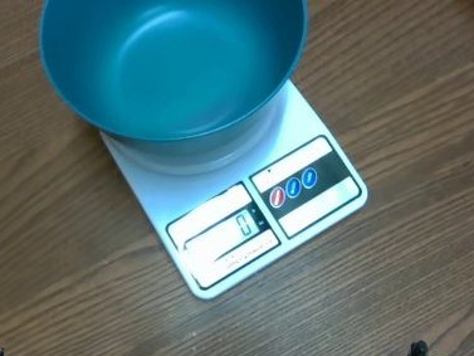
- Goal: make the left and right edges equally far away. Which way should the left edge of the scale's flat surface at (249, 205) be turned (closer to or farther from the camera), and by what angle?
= Turn it 5 deg farther from the camera
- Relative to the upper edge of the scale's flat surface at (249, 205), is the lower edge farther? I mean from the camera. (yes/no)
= No
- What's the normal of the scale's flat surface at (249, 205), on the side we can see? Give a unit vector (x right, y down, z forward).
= (0.06, -0.28, -0.96)
